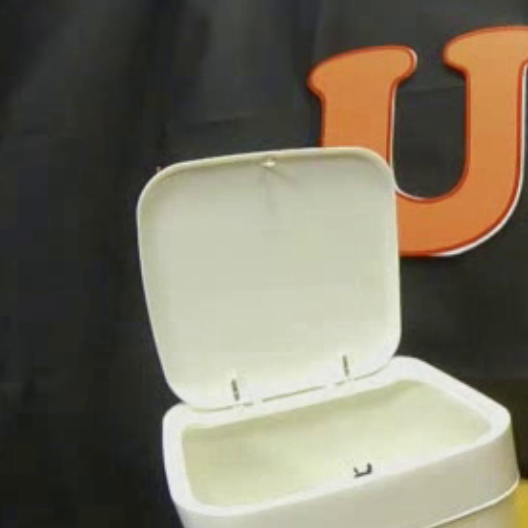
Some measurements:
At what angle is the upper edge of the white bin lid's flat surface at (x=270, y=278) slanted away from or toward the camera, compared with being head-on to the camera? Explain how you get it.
Normal (right, down, forward): (0.22, 0.12, -0.97)
Result: toward the camera by 8°
